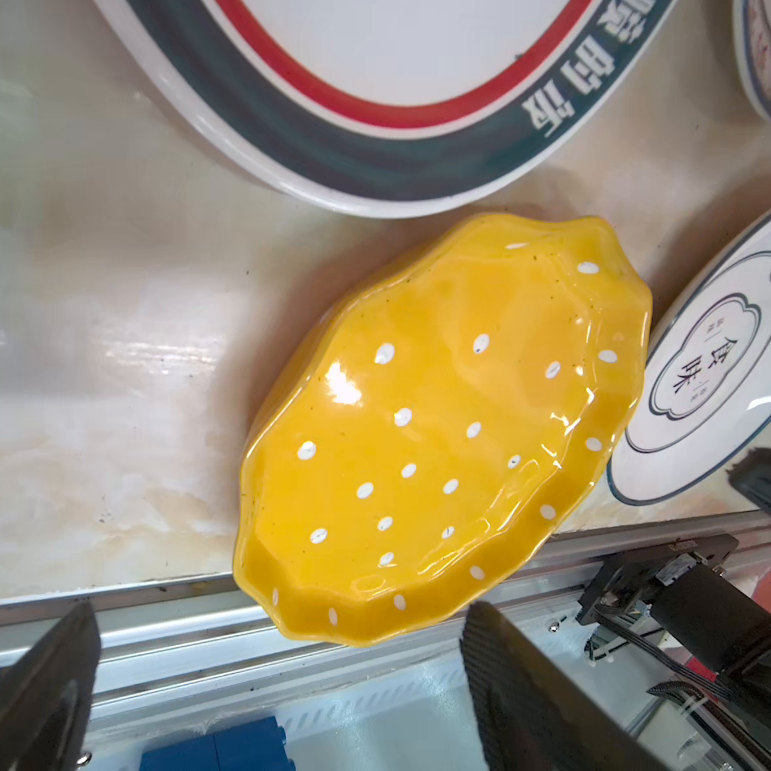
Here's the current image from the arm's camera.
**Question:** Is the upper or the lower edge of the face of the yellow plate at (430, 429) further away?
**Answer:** The lower edge.

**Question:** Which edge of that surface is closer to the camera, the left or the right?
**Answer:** The left edge.

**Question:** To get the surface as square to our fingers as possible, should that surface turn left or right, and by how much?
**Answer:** Turn it 20 degrees left.

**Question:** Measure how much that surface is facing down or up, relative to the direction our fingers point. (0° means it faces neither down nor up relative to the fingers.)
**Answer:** 3 degrees down.

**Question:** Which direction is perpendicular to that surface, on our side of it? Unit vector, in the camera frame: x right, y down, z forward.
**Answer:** (0.53, 0.48, -0.70)

